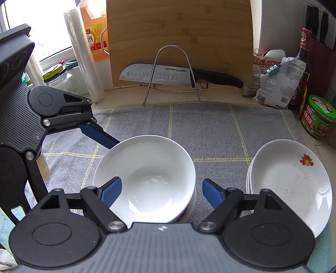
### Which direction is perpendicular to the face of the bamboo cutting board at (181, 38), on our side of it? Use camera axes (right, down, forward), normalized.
[-0.09, 0.47, -0.88]

